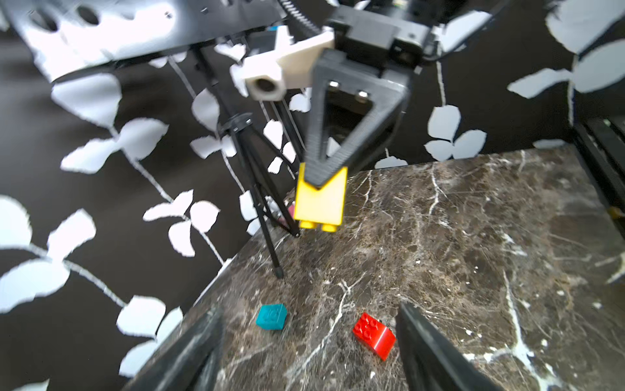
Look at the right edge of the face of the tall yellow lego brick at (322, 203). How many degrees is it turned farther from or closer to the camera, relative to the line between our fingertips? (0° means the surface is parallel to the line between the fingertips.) Closer by 10 deg.
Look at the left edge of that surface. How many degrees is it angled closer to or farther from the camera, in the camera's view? Farther by 6 deg.
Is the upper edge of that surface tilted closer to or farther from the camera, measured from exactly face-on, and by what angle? Farther by 1 deg.
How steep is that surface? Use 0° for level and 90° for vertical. 57 deg.
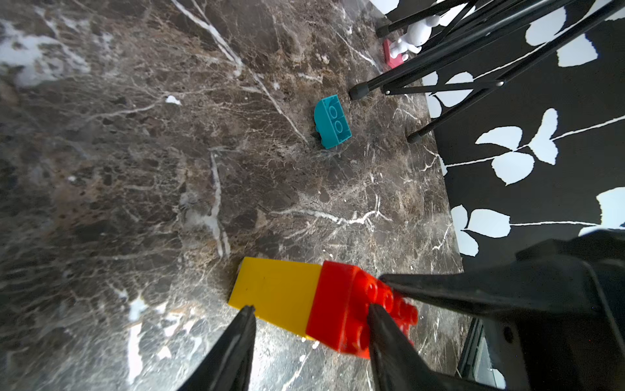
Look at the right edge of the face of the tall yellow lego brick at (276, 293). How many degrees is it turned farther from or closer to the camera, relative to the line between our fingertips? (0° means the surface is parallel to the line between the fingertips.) Closer by 42 deg.
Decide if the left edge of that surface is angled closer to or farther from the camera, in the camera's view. Farther.
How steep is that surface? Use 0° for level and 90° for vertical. 89 deg.
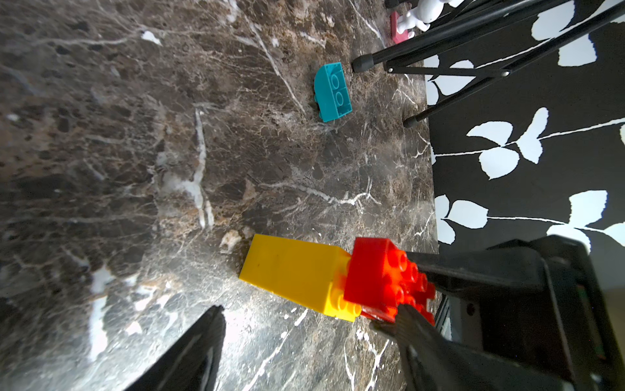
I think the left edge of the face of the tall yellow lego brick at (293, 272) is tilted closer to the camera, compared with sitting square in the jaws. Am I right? No.
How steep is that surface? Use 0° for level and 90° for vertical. 90 deg.
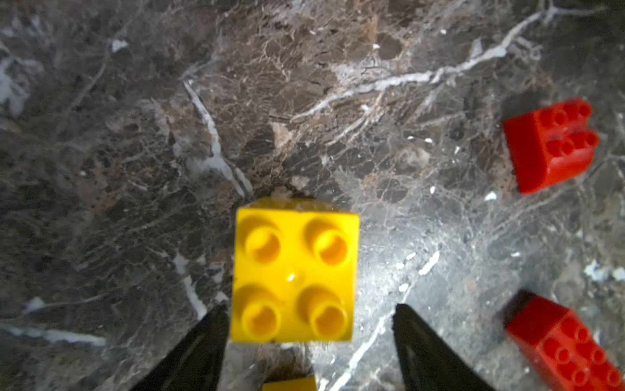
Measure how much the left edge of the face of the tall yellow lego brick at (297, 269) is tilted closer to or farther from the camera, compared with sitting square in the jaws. Closer by 5 deg.
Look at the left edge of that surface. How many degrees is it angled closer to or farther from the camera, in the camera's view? Closer by 3 deg.
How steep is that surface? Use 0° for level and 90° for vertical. 1 deg.
